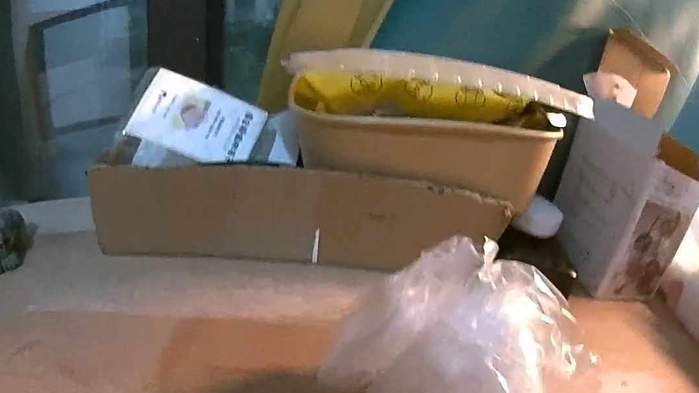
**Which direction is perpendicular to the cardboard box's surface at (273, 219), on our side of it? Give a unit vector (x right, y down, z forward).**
[0.02, 0.53, -0.85]

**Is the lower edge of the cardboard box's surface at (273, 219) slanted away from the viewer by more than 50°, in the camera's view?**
No

